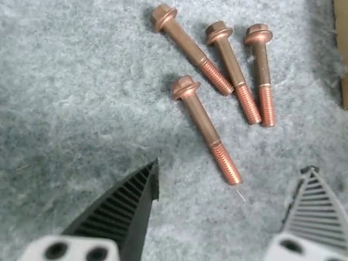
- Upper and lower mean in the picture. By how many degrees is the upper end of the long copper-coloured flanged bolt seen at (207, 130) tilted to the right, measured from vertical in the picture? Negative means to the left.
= -28
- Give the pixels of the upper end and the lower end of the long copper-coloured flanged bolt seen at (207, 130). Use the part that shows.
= (179, 77) and (236, 184)
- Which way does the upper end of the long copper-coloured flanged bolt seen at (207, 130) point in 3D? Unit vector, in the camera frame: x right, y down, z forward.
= [-0.47, -0.88, 0.04]
